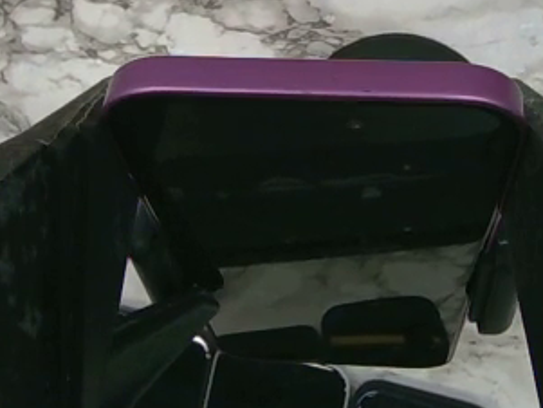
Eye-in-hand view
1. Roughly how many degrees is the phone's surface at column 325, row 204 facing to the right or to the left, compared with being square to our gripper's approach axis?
1 degree to the left
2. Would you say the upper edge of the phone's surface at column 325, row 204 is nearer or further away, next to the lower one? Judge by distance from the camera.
nearer
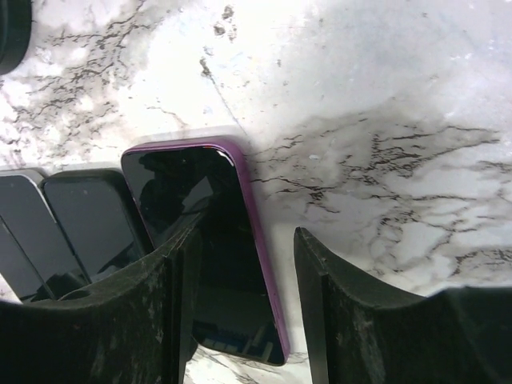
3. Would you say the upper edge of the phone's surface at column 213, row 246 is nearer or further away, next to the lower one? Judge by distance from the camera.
nearer
